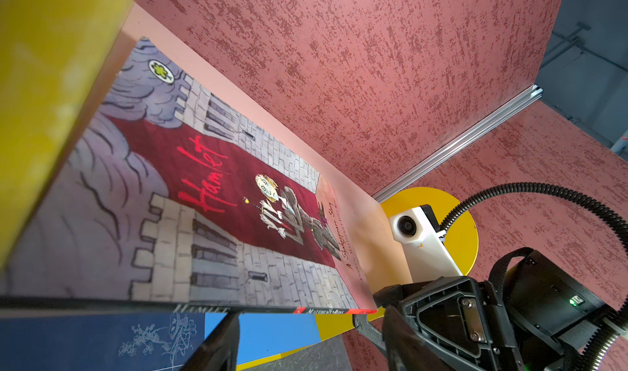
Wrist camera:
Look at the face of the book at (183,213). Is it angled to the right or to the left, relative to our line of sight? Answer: To the right
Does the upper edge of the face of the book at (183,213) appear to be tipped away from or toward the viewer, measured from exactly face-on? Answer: Away from the viewer
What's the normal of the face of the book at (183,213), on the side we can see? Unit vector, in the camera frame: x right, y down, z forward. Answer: [0.75, -0.55, -0.37]
